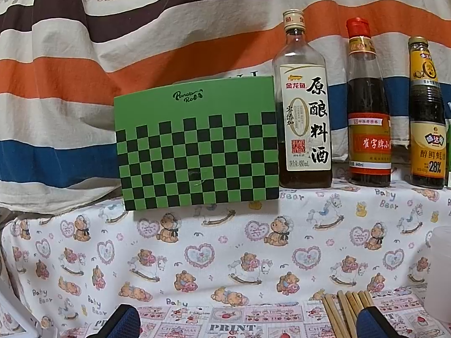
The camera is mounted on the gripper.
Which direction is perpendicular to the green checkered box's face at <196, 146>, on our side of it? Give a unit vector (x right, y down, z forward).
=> (-0.06, 0.11, -0.99)
